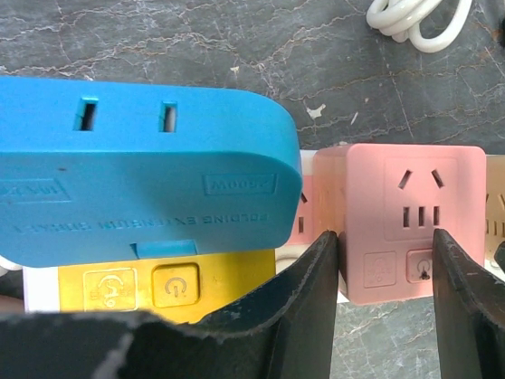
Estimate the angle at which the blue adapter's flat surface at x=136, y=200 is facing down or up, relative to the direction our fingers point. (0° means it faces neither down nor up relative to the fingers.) 12° down
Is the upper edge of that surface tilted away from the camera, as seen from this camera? no
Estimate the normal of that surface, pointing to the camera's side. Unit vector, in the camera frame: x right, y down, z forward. [0.06, 0.86, -0.50]
